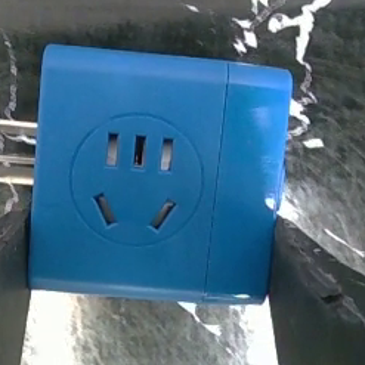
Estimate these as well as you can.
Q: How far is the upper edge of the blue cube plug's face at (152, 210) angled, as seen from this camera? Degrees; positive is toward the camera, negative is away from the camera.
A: 7
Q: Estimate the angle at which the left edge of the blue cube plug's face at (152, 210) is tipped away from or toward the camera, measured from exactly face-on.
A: 1 deg toward
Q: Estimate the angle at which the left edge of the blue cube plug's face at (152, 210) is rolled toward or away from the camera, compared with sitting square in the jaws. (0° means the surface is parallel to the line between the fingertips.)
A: 2 deg toward
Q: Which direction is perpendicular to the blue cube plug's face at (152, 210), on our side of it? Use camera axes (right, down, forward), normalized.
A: (0.07, 0.07, -0.99)
